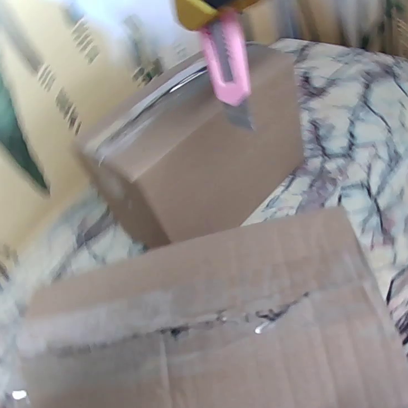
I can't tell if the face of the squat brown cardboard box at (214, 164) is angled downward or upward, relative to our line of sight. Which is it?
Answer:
Downward.
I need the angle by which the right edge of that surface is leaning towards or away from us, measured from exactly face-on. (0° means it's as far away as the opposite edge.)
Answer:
49 degrees away from us.
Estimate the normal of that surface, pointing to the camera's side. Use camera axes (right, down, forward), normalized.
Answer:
[0.70, 0.36, -0.62]
